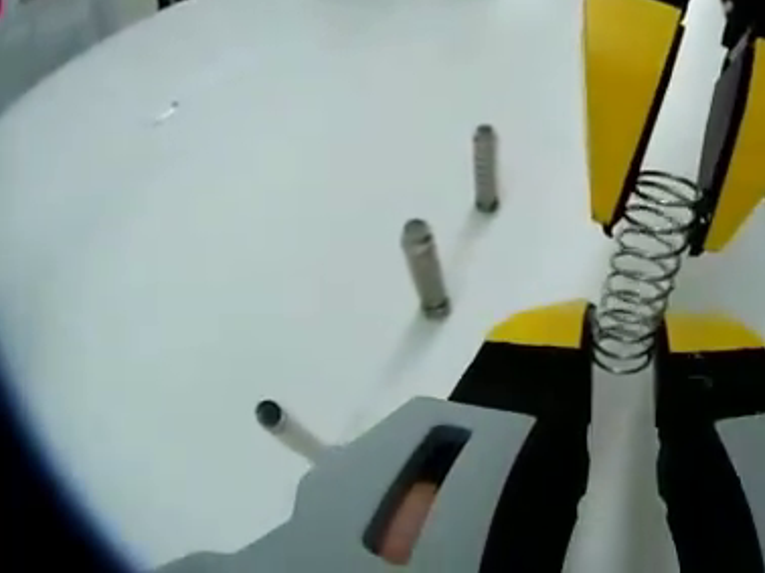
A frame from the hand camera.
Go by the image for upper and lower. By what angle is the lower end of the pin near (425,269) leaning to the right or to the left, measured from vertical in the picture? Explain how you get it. Ends: lower (440,317); upper (412,219)
Result: 16° to the right
